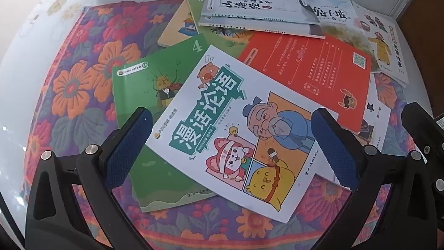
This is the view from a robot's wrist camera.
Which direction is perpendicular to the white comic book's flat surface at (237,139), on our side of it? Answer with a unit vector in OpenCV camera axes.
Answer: x=-0.03, y=-0.14, z=-0.99
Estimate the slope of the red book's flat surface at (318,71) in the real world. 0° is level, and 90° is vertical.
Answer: 2 degrees
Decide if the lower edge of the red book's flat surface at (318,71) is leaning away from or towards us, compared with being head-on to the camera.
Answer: towards
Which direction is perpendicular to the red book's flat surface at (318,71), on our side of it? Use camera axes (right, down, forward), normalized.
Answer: x=0.01, y=-0.21, z=-0.98
